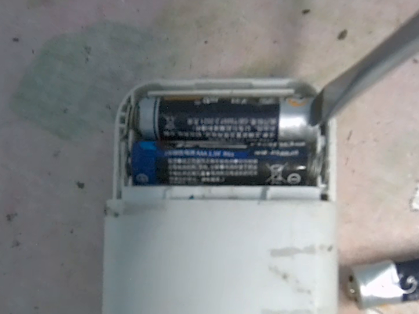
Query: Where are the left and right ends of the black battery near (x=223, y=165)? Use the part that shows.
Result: (x=130, y=163) and (x=317, y=167)
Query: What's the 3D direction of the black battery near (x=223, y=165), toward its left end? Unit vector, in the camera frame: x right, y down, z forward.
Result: [-1.00, -0.02, 0.07]
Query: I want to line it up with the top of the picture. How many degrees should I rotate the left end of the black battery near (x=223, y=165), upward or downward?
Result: Turn it 1° down
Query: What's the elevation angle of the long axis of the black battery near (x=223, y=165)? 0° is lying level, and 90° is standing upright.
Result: 6°
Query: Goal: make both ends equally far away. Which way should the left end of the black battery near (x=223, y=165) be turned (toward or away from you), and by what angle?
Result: Turn it 2° toward me
